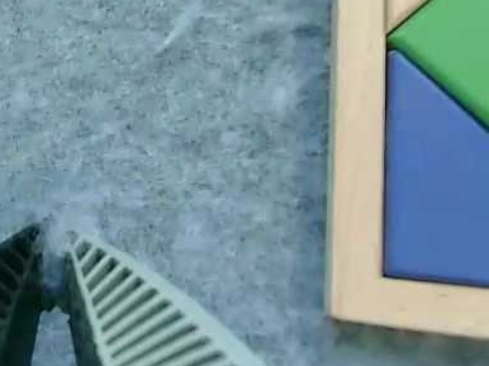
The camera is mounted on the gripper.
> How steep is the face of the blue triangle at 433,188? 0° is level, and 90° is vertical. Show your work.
Normal (right, down, forward): (0.01, -0.13, -0.99)
Up: (0.03, -0.14, -0.99)
Result: 1 degree
